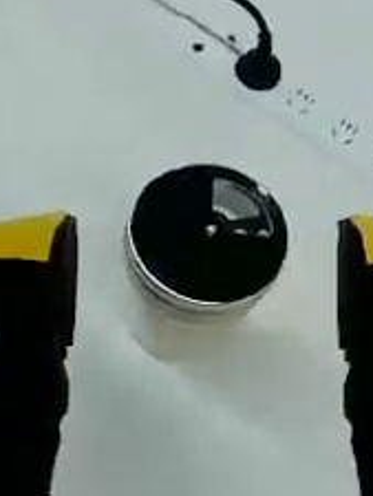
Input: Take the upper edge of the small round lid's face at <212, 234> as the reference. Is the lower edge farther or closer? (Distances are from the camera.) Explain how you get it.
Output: Normal (right, down, forward): [0.11, -0.36, -0.93]
Result: closer
